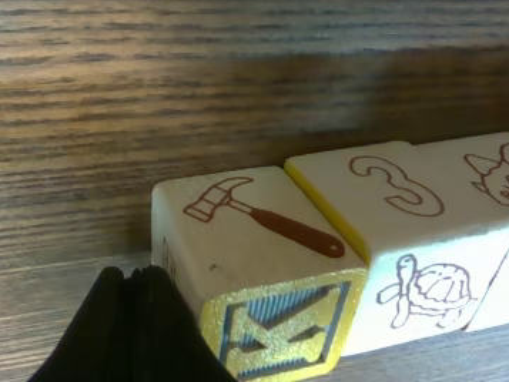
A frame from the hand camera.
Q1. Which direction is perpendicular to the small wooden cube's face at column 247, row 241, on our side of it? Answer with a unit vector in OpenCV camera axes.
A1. (0.17, -0.74, -0.65)

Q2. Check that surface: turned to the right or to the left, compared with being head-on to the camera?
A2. right

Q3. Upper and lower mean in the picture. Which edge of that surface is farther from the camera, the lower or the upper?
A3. upper

